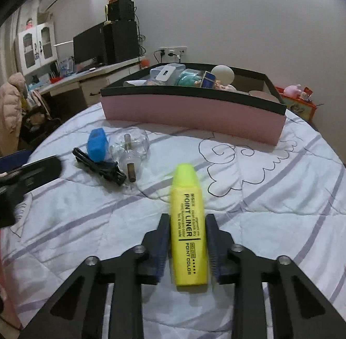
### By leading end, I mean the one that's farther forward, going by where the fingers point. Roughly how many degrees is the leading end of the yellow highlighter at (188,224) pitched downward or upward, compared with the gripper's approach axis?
38° up

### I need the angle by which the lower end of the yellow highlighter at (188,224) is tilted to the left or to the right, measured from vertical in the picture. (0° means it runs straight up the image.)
5° right

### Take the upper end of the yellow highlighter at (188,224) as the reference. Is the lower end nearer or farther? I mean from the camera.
Nearer

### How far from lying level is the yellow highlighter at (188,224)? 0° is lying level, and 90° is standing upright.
4°

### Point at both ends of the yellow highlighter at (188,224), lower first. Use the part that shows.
(193,285) and (183,163)

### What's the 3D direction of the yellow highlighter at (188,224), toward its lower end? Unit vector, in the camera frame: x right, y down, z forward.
[0.02, 0.76, -0.65]

